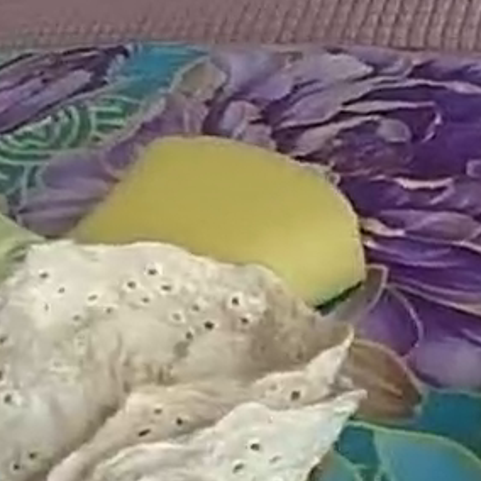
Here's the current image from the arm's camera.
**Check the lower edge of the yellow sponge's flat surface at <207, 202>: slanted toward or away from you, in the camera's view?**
toward me

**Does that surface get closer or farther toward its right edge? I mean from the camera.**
closer

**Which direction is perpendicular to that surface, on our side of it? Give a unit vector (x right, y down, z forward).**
x=-0.22, y=-0.72, z=-0.66

